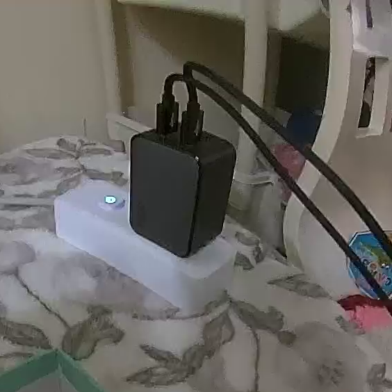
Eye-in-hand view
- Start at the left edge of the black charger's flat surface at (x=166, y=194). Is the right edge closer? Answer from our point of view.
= Yes.
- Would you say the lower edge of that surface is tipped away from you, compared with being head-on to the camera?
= Yes.
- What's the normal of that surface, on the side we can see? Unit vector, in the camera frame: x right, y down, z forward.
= (-0.49, 0.37, -0.79)
